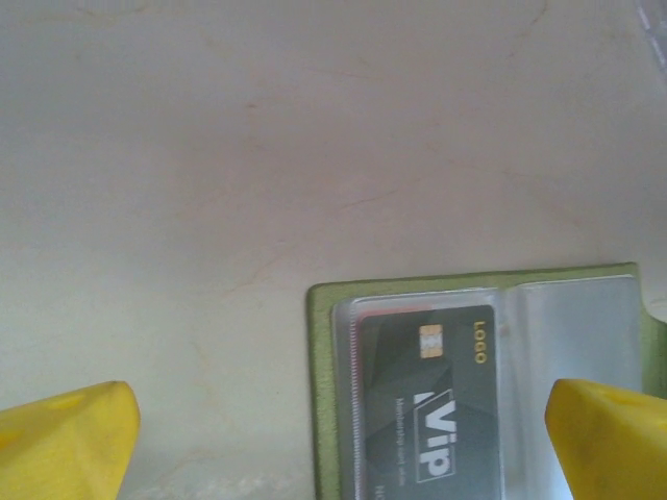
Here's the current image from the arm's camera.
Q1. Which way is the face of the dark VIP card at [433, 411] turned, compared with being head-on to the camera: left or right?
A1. Right

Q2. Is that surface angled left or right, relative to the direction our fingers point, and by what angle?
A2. Right by 23°

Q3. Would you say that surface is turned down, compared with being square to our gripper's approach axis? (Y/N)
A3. N

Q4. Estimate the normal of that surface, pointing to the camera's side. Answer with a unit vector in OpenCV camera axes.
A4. [0.34, -0.04, -0.94]

